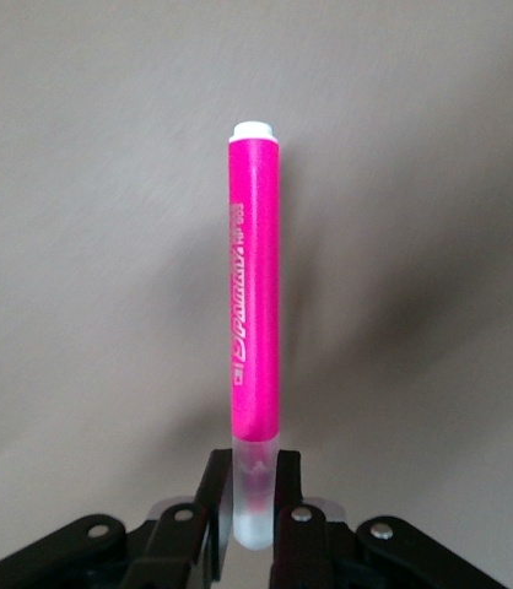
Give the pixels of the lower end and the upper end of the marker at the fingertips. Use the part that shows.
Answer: (256, 549) and (253, 122)
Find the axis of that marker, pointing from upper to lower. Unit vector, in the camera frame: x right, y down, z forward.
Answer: (0.01, 0.99, 0.14)
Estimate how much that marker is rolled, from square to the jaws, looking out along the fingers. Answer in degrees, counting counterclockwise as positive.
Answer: -1
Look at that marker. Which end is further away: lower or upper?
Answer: lower
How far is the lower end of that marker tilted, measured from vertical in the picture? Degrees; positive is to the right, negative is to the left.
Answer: 0
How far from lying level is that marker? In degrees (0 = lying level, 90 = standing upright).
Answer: 3 degrees
